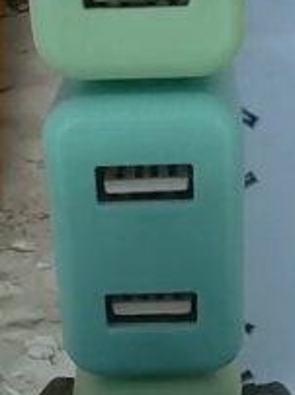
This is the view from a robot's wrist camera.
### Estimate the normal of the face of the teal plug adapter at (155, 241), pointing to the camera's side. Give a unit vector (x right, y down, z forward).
(-0.02, 0.36, -0.93)

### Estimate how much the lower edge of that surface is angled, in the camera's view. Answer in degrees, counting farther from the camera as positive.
24

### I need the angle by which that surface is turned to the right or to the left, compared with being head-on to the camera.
1° left

